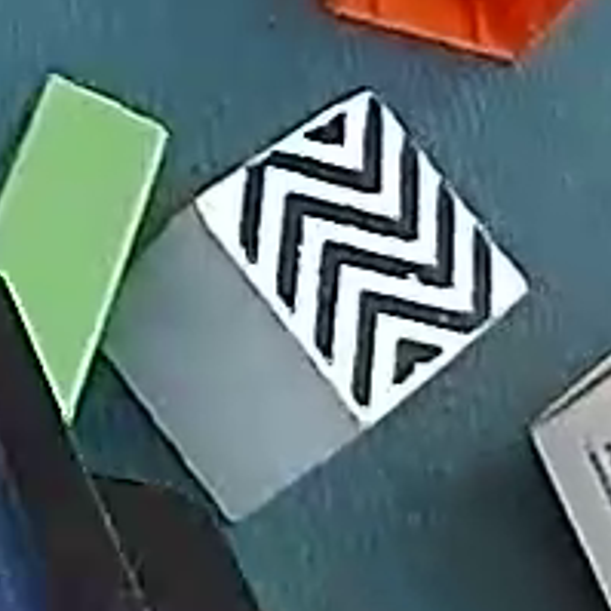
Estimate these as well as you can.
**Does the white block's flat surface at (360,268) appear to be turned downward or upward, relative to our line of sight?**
up

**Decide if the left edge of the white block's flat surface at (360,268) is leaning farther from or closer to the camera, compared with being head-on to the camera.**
closer

